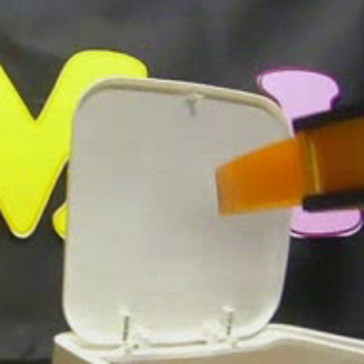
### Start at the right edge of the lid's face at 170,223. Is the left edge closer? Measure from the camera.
yes

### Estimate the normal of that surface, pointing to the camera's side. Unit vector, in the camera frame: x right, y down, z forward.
[0.51, 0.00, -0.86]

